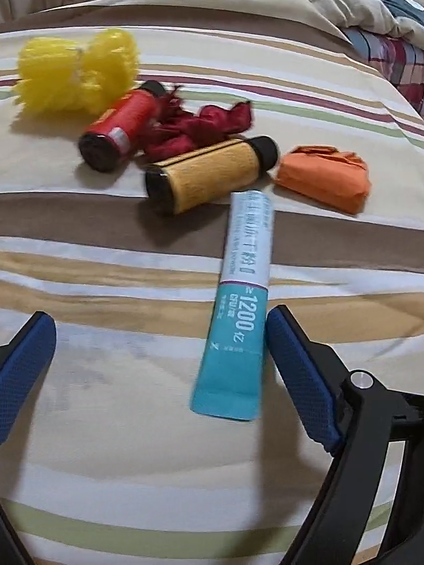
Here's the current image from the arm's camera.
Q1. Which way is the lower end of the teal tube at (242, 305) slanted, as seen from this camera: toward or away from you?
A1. toward me

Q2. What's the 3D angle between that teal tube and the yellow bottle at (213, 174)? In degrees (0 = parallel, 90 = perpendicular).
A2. 46 deg

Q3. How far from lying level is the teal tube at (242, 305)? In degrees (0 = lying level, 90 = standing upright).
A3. 4 deg

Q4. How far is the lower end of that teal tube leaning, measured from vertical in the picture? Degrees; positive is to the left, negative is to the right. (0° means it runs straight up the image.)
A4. 7

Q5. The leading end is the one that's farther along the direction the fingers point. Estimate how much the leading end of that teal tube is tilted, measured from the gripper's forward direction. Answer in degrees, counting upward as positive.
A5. 43

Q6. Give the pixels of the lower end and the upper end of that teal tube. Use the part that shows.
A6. (224, 419) and (252, 191)

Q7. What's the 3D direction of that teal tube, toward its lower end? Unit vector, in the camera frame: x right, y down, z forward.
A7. (-0.14, 0.91, -0.40)

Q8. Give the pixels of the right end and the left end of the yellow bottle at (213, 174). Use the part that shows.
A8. (278, 149) and (148, 200)

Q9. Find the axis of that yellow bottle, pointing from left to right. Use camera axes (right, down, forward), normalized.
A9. (0.77, -0.45, 0.45)

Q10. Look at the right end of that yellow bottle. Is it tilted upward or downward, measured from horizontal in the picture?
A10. upward

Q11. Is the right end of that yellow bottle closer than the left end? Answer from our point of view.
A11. no

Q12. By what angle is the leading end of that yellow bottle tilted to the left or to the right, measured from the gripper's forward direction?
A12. to the right by 61 deg

